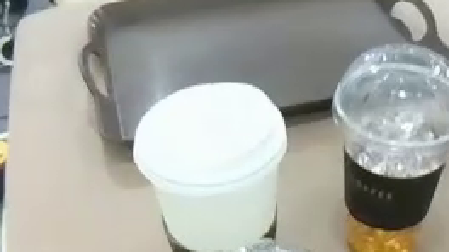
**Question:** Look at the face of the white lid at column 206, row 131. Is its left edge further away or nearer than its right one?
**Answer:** Further away

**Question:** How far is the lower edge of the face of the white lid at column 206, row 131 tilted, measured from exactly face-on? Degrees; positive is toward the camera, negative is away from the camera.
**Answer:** 51

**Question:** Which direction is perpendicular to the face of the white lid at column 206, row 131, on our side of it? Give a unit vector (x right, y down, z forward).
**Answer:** x=-0.16, y=-0.77, z=-0.62

